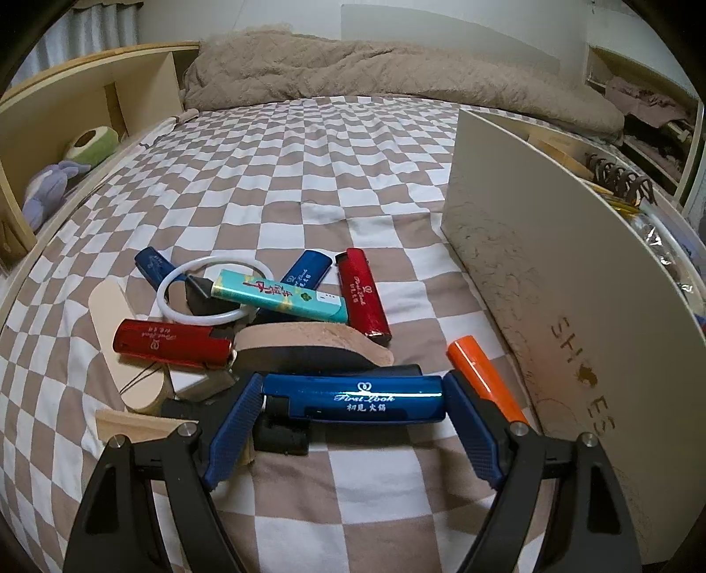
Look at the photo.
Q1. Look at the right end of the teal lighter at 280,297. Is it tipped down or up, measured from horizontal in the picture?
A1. down

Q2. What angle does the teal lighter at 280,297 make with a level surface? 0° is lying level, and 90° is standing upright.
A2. 20 deg

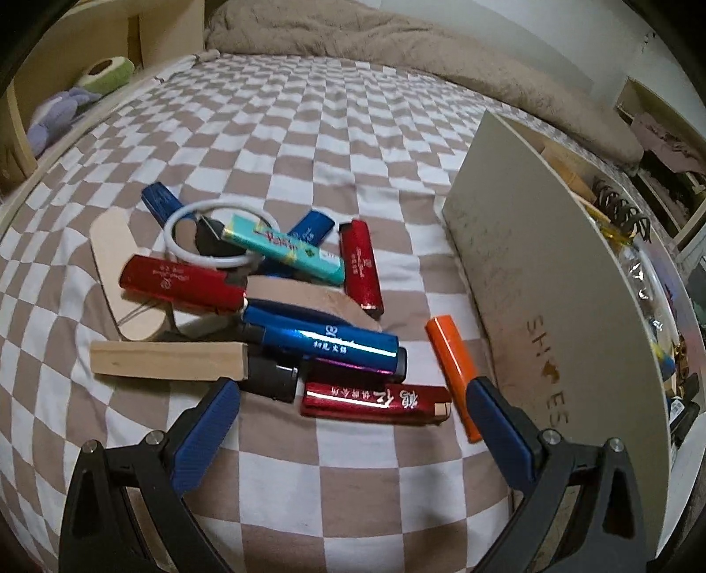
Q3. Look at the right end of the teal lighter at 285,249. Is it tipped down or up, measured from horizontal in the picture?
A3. down

